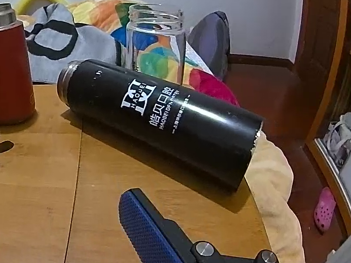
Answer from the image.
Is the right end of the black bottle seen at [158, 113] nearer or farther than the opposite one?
Nearer.
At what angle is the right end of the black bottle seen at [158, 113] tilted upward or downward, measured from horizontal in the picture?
Downward by 22°.
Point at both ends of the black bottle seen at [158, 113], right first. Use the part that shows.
[252, 155] and [59, 76]
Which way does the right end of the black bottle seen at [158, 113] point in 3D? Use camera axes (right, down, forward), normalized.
[0.89, 0.37, -0.26]
